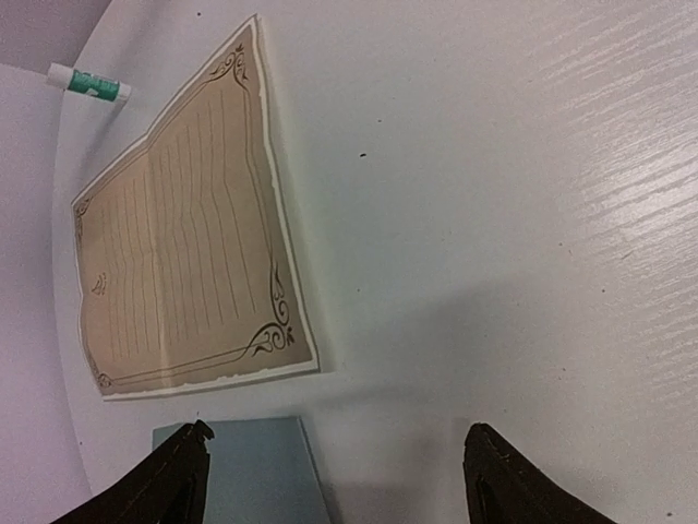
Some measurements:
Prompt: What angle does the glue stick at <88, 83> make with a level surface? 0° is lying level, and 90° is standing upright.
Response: 88 degrees.

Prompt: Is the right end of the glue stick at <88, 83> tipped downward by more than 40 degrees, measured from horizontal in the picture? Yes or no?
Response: No.

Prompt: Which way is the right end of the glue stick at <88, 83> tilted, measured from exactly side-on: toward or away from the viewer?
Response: Away.

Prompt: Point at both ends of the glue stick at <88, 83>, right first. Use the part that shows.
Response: <129, 95> and <47, 73>

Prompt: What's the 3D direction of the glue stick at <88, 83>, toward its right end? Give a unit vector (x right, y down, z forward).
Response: x=0.53, y=0.01, z=0.85

